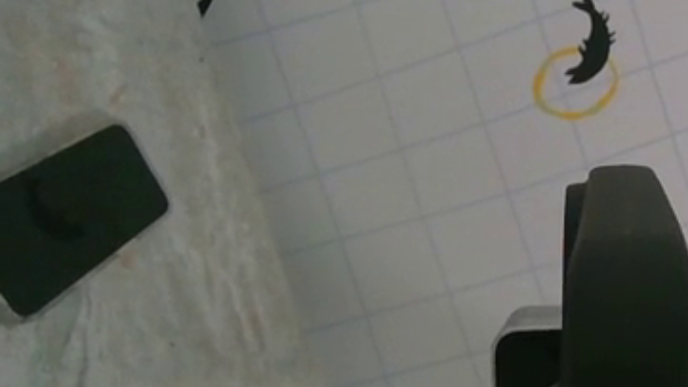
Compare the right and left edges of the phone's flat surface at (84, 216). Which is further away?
right
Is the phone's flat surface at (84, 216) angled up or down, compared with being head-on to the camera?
up
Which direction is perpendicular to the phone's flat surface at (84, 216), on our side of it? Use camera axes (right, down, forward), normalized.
x=0.85, y=-0.28, z=-0.45
